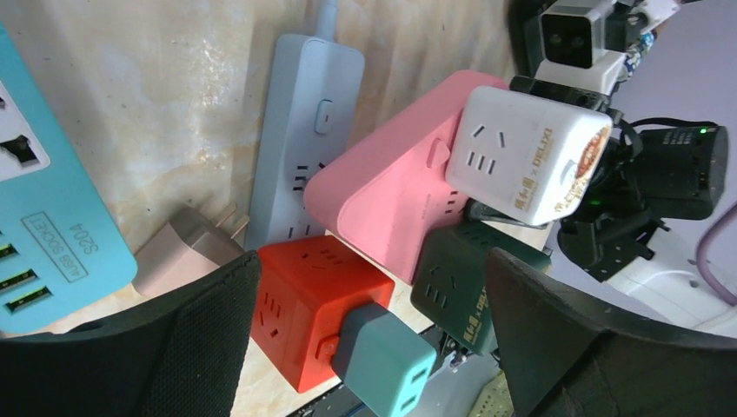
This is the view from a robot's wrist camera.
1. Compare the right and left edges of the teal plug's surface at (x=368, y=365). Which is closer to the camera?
The right edge
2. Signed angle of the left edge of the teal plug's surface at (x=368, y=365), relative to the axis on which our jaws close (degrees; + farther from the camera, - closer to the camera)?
38
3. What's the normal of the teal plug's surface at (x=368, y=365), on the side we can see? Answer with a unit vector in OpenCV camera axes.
(-0.63, 0.05, -0.77)
